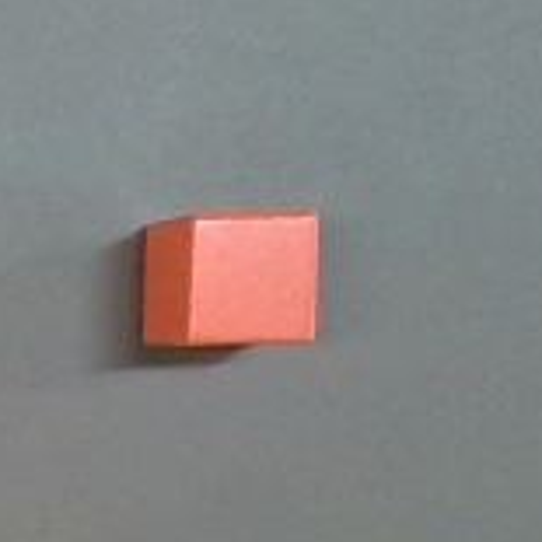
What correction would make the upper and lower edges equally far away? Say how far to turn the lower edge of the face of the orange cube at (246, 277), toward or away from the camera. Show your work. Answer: Normal (right, down, forward): (0.39, -0.13, -0.91)
Result: Turn it away from the camera by 8°.
